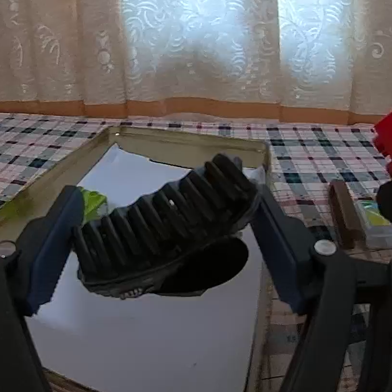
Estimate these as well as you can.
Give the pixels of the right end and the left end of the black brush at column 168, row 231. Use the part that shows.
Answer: column 250, row 175 and column 81, row 281
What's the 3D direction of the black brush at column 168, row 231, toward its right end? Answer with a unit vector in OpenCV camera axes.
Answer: (0.81, -0.53, 0.24)
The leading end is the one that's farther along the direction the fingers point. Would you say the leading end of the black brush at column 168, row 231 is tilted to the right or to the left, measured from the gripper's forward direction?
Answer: To the right
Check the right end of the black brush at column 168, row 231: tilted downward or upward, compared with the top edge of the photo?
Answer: Upward
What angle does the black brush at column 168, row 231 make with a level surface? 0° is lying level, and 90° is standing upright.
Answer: 20°
